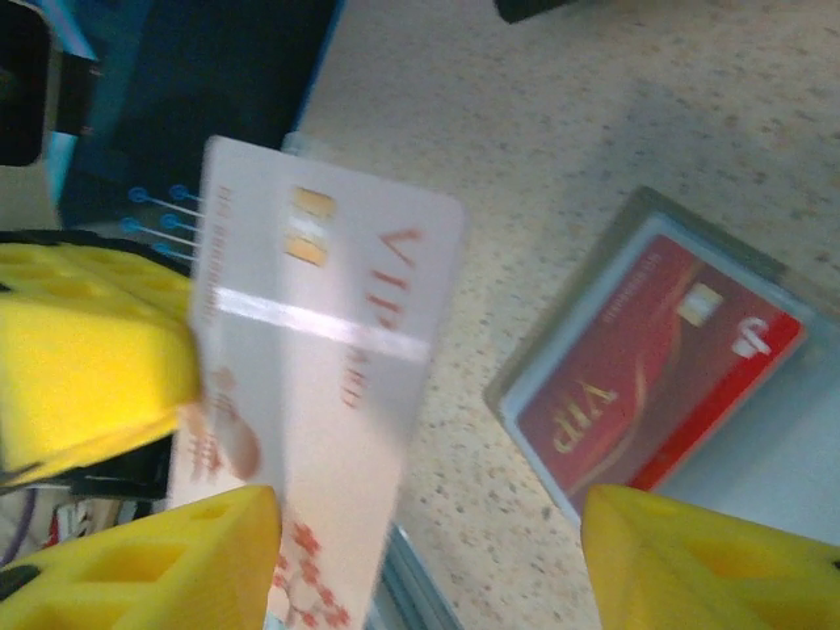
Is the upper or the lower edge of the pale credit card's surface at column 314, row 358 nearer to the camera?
upper
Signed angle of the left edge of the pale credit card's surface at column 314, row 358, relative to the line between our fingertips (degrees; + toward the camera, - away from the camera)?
-28
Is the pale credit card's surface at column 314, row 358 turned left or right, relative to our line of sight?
left
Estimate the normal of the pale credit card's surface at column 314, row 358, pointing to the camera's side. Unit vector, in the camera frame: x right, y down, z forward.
x=-0.48, y=0.14, z=-0.87
